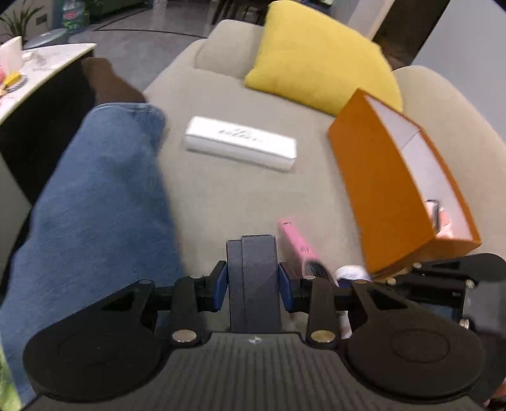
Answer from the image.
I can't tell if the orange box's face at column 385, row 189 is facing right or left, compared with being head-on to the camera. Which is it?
Left.
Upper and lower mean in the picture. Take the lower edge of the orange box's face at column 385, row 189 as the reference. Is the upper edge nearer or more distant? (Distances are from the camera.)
More distant.
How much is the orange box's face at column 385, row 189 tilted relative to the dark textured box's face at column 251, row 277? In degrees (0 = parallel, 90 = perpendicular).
71 degrees.
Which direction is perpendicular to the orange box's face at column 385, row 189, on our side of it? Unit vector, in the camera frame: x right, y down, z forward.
[-0.95, -0.15, -0.29]
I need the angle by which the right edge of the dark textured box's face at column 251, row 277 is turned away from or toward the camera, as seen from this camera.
Toward by 1 degree.
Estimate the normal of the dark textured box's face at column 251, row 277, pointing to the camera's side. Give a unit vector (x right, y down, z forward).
[-0.01, -0.39, -0.92]
